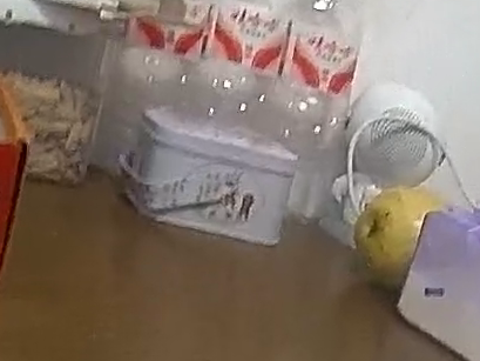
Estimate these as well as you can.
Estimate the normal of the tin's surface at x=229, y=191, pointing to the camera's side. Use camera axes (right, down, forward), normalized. [0.32, 0.20, -0.93]
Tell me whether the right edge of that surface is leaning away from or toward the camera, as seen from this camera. Away from the camera.
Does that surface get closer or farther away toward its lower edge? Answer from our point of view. Farther away.
